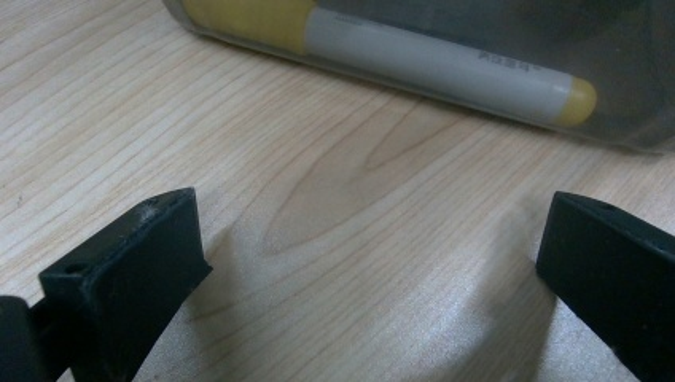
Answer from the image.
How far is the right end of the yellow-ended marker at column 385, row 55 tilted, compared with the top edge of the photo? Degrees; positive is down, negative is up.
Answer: 13
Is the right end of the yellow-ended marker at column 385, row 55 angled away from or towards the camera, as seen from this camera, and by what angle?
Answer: 7° towards
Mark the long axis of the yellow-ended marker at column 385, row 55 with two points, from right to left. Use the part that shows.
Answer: column 595, row 105 and column 183, row 9
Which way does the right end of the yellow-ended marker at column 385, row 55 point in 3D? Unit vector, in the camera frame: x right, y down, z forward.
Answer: (0.95, 0.27, -0.12)
